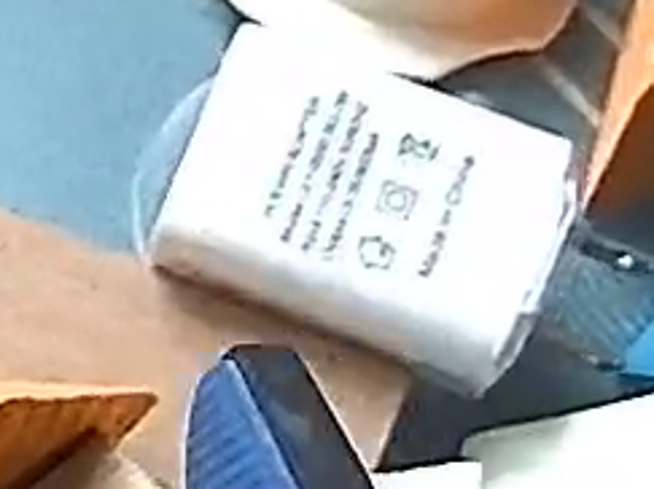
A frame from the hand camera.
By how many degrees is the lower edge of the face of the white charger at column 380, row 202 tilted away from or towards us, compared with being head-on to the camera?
Towards by 16°

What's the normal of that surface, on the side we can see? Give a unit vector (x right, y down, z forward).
(0.08, -0.26, -0.96)

